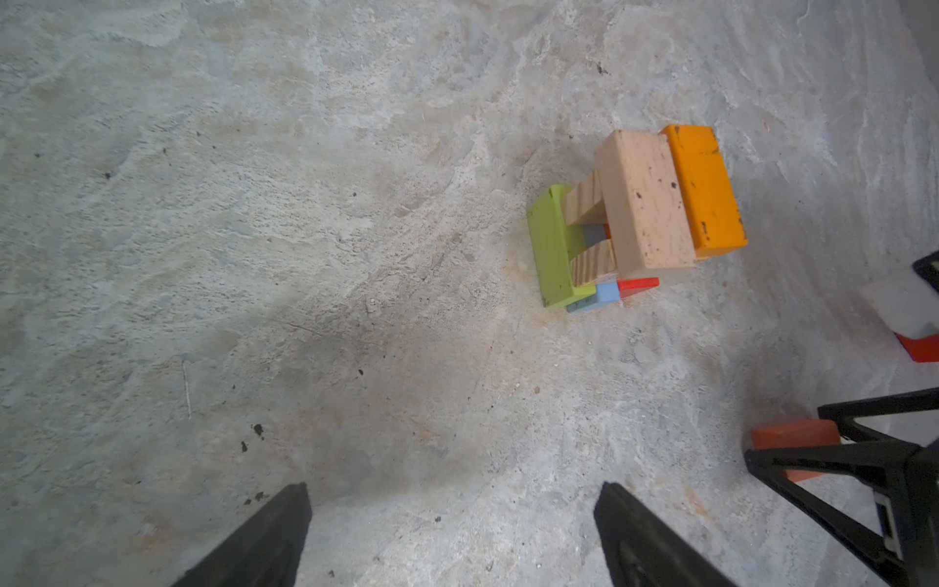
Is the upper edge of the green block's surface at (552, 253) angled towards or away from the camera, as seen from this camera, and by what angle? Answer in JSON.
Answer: {"direction": "towards", "degrees": 2}
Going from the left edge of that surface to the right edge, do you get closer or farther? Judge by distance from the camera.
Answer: Closer.
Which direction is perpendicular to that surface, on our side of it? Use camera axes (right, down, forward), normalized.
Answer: [-0.93, 0.08, -0.35]
